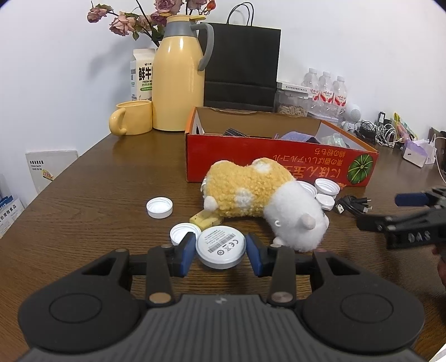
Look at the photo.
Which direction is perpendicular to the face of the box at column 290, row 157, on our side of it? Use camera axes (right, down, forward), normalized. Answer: x=0.08, y=0.54, z=-0.84
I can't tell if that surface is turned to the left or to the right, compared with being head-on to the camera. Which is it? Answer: right
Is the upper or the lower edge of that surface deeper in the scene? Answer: lower
